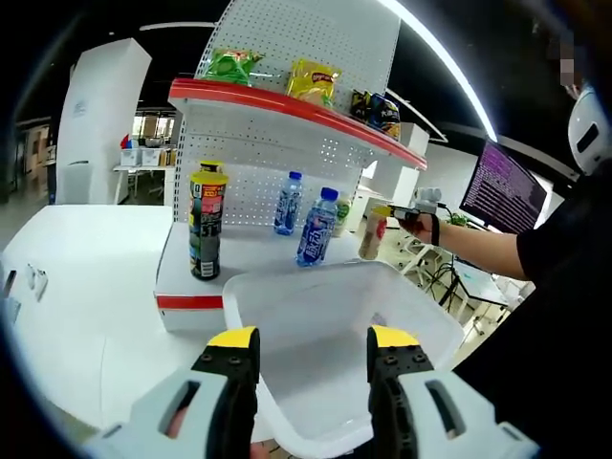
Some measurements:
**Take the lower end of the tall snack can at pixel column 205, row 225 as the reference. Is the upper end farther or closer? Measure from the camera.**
Closer.

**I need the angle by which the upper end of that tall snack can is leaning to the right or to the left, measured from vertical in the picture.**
1 deg to the right.

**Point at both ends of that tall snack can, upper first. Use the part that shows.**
column 209, row 172 and column 207, row 279

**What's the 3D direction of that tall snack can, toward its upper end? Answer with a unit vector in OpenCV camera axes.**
[0.24, -0.89, -0.40]

